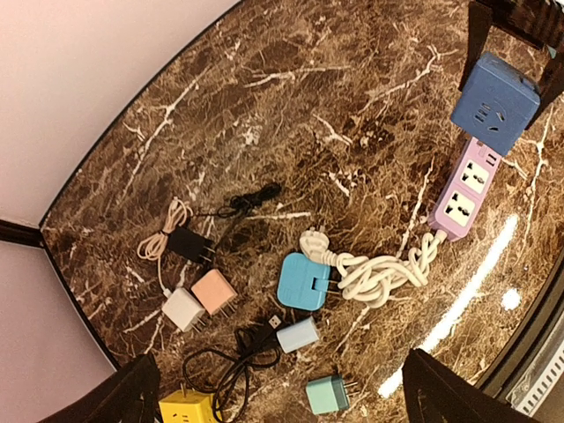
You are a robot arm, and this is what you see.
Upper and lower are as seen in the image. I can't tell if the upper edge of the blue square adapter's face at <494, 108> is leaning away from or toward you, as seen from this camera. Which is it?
toward
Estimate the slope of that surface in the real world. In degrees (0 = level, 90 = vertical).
62°
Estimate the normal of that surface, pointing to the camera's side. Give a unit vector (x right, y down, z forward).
[-0.66, 0.56, -0.50]
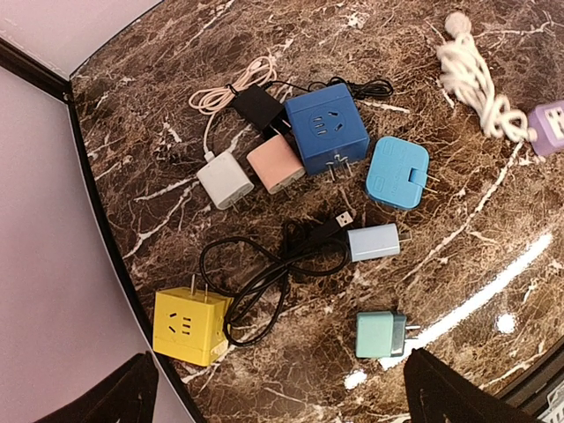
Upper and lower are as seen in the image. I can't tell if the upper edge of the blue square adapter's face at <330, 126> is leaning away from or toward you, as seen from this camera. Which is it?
away
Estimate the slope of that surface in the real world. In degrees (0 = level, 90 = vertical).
2°
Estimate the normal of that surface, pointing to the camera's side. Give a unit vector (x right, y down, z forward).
[-0.20, -0.12, -0.97]
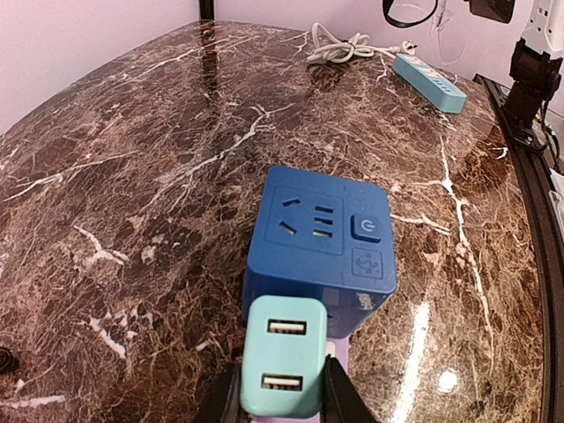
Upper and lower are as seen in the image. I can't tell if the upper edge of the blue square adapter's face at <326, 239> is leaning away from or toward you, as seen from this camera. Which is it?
away
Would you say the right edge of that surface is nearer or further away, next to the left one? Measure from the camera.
further away
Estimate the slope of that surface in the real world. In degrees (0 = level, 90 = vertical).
3°
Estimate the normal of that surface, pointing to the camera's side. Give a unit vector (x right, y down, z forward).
[0.10, -0.61, -0.79]
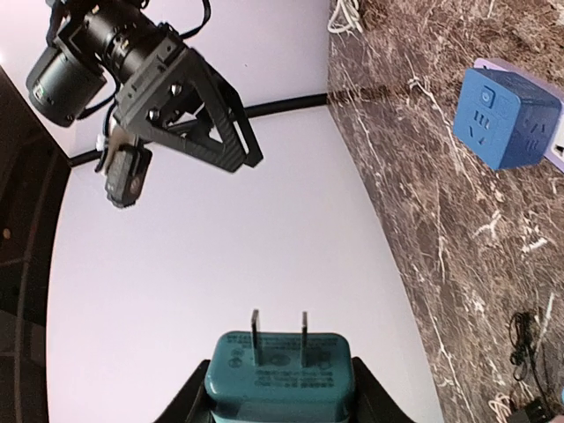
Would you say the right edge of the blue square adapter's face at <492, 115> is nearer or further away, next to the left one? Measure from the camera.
nearer
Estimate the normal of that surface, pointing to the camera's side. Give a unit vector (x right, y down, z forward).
[-0.98, 0.19, -0.11]
